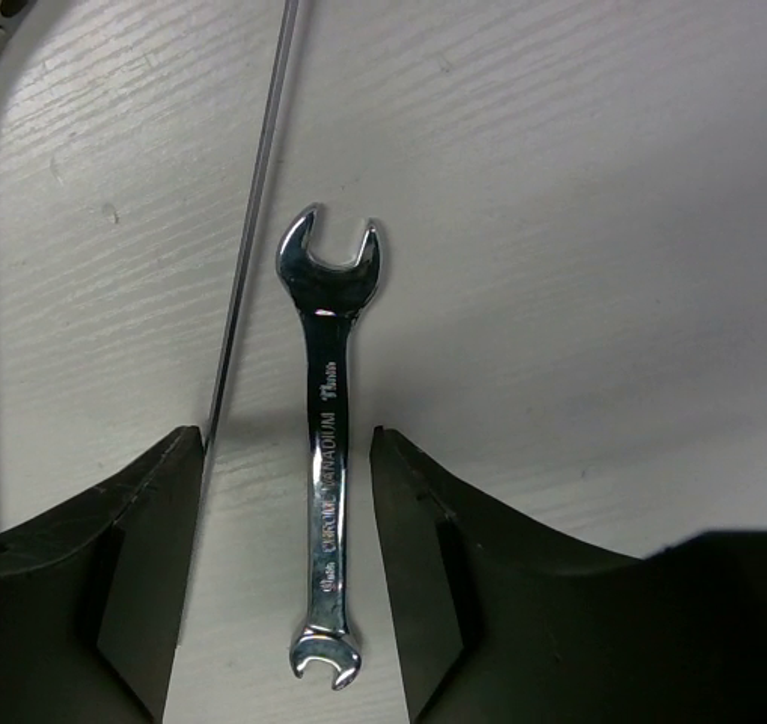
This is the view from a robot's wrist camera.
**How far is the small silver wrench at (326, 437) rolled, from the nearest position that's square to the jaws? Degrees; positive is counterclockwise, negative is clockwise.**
1

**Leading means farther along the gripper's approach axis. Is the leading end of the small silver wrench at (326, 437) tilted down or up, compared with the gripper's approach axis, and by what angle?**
60 deg up

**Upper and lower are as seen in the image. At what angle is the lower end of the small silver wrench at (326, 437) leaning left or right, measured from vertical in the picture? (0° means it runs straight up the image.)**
0 deg

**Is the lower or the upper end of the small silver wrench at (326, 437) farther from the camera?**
The lower end

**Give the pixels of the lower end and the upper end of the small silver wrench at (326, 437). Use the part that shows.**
(325, 689) and (326, 206)

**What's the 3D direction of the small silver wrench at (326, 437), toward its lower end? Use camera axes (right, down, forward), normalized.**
x=-0.03, y=0.95, z=0.32

